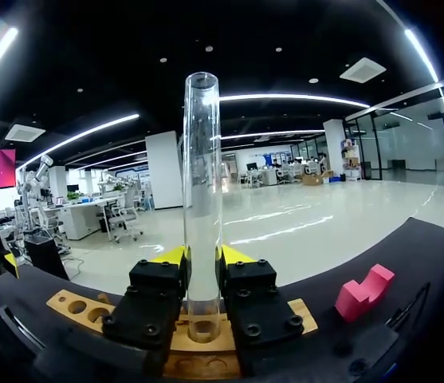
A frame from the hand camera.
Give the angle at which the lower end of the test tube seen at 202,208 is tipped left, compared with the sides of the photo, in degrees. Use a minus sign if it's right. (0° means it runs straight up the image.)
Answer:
0
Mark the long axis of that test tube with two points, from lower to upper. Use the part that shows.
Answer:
204,342 and 203,72
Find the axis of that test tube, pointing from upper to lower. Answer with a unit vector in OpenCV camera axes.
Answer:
(0.01, 1.00, -0.04)
